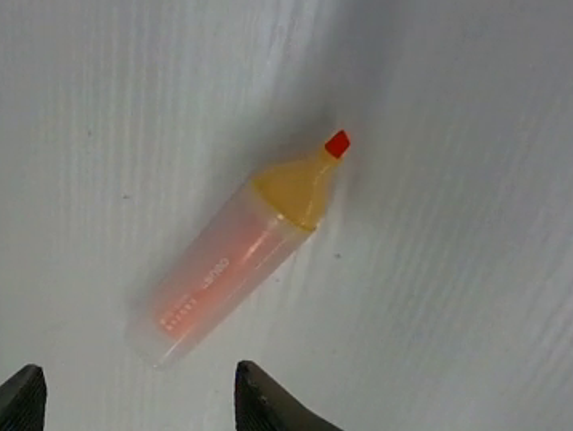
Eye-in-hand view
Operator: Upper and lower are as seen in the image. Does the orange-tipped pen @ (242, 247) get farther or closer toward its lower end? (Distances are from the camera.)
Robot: farther
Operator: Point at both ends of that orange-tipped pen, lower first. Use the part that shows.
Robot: (144, 352) and (348, 134)
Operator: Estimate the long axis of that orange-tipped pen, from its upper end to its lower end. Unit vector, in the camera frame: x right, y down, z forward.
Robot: [-0.63, 0.67, 0.39]
